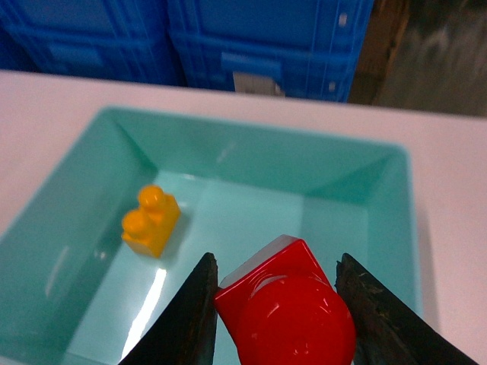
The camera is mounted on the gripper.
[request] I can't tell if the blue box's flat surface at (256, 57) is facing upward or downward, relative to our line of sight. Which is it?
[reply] Down
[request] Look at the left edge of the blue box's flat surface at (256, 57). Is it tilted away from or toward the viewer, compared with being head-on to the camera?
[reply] Away
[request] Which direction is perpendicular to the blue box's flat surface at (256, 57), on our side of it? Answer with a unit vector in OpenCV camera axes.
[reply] [-0.35, 0.79, -0.50]
